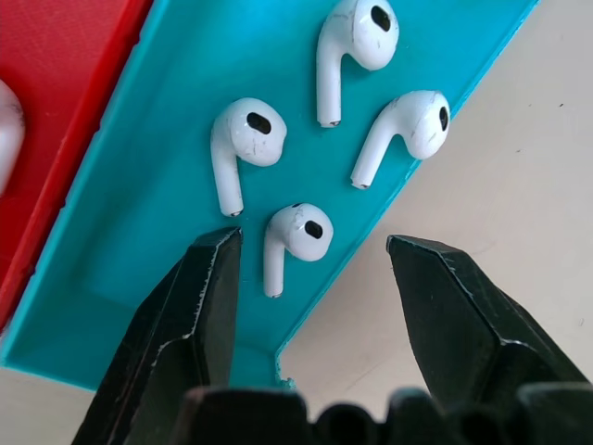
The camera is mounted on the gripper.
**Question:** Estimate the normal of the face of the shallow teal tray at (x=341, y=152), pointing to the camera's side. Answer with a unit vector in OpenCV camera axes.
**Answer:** (0.19, 0.38, -0.91)

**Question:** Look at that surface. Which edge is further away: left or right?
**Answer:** Right

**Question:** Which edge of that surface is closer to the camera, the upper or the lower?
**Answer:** Upper

